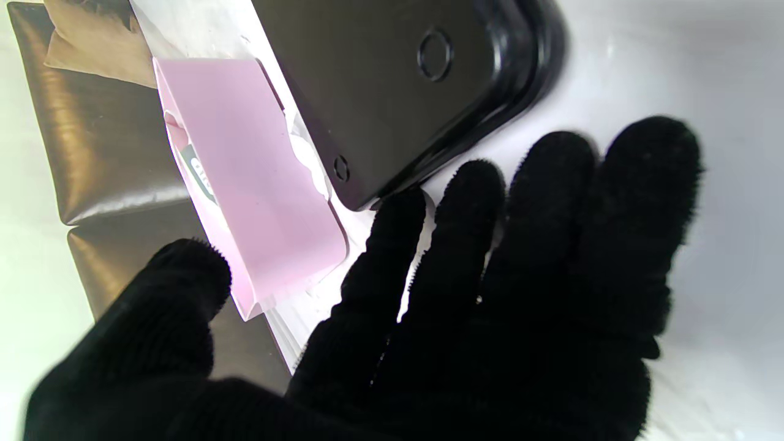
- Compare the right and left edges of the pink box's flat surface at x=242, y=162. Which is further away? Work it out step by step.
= Normal (right, down, forward): [0.48, -0.41, -0.77]
Result: right
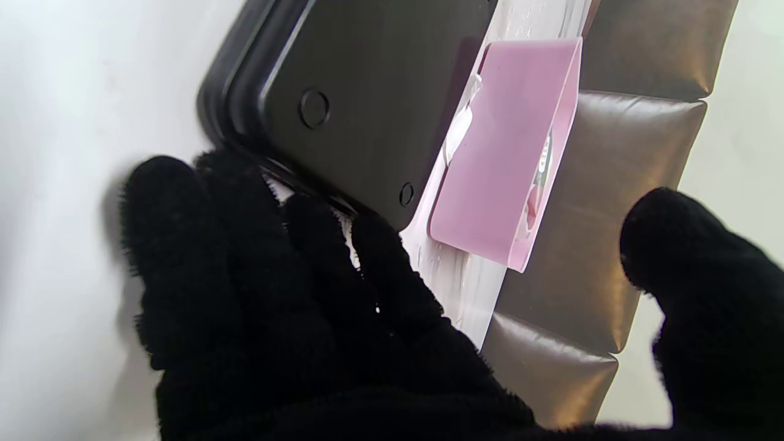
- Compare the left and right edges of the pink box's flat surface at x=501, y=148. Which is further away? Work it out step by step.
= Normal (right, down, forward): [-0.51, -0.19, -0.84]
Result: left
